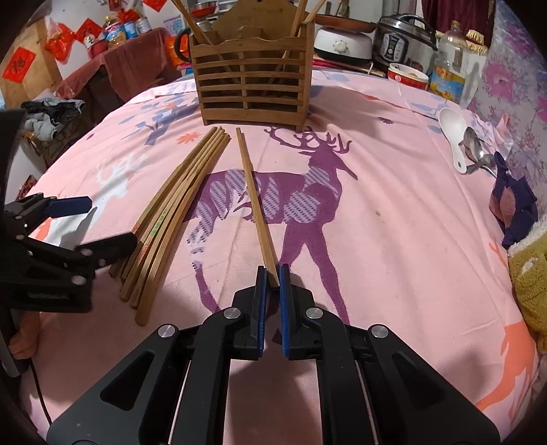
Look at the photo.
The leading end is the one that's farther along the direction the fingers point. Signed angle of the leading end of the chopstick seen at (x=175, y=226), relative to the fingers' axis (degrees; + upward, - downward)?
36
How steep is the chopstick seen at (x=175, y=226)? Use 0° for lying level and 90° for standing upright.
1°
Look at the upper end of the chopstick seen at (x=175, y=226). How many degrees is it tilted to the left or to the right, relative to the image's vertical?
Right by 26°
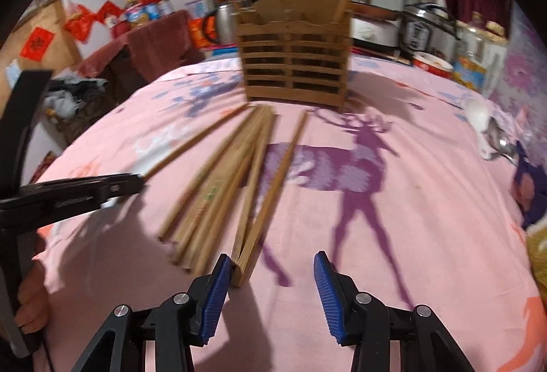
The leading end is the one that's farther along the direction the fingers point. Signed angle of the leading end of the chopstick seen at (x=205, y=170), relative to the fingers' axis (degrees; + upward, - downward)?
38
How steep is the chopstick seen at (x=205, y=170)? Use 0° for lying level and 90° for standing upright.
1°
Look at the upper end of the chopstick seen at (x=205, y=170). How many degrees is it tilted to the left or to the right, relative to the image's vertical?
Right by 37°
